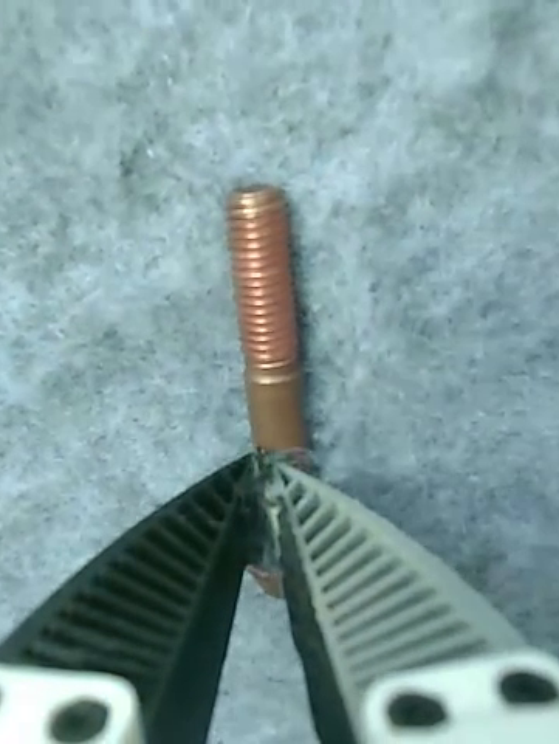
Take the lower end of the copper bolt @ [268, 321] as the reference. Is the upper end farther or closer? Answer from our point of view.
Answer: Closer.
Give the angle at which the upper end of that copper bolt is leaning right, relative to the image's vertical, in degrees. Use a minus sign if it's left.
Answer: -6
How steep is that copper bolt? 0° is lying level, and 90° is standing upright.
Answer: 1 deg.
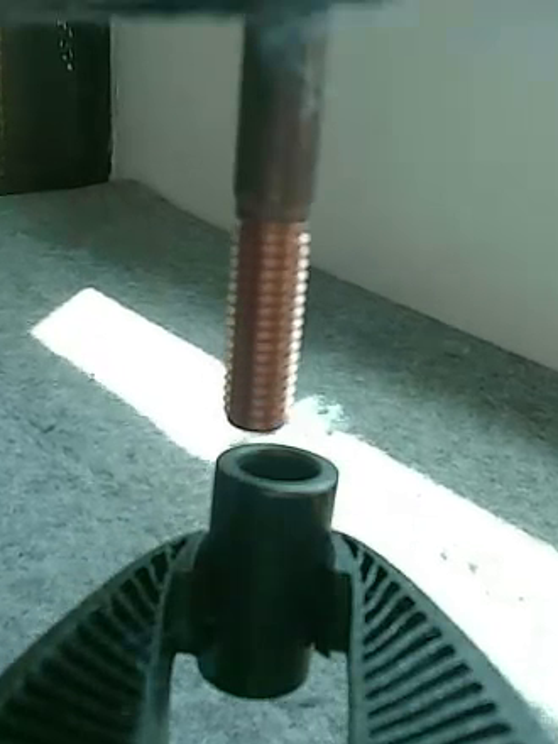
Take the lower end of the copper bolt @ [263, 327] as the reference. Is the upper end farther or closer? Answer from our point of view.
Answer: Closer.
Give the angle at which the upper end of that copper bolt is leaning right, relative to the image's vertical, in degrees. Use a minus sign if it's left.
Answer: 3
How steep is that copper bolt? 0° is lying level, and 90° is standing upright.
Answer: 80 deg.
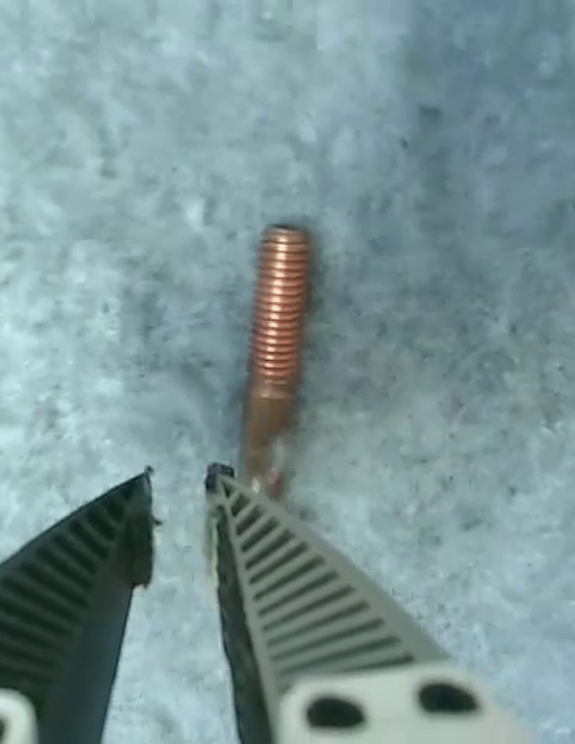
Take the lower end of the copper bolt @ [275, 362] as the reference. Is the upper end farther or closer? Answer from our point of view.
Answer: Closer.
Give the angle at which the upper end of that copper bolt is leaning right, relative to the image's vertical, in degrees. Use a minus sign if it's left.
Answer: 6
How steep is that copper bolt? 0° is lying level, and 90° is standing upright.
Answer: 0 deg.
